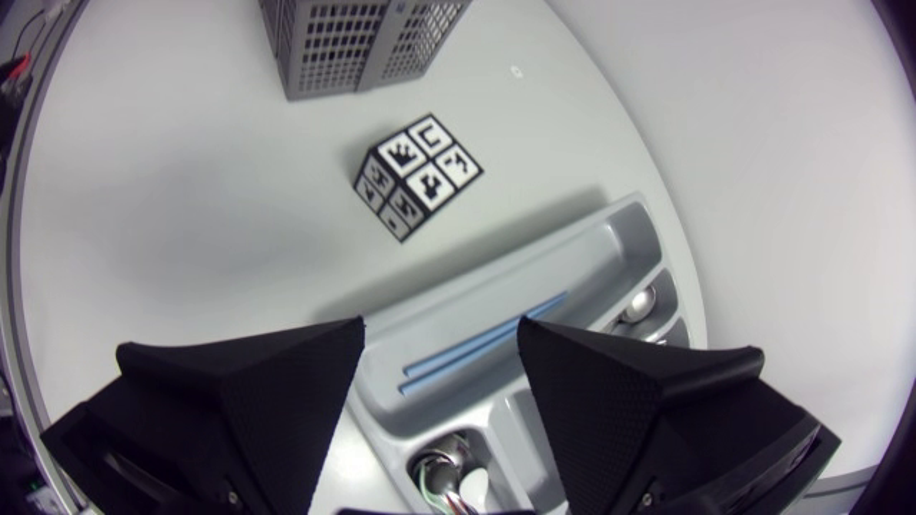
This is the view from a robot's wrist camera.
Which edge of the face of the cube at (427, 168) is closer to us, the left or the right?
the left edge
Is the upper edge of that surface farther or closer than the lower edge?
farther
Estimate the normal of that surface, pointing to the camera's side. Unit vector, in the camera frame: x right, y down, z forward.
x=0.45, y=-0.24, z=-0.86
